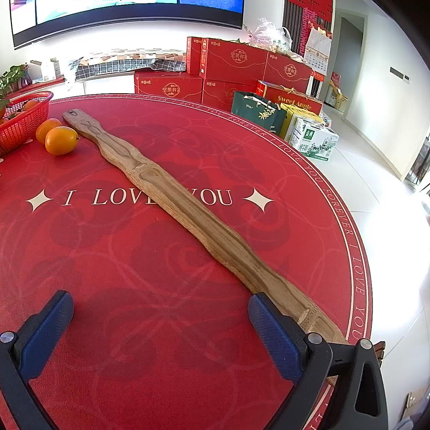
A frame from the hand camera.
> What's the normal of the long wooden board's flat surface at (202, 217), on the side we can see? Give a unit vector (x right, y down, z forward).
x=0.20, y=-0.65, z=-0.73
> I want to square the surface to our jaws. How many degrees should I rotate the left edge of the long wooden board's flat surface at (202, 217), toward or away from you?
Turn it toward me by 1 degree.
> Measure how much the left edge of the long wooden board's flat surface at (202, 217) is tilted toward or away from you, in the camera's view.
Toward by 11 degrees.
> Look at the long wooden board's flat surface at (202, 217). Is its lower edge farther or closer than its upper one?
Closer.
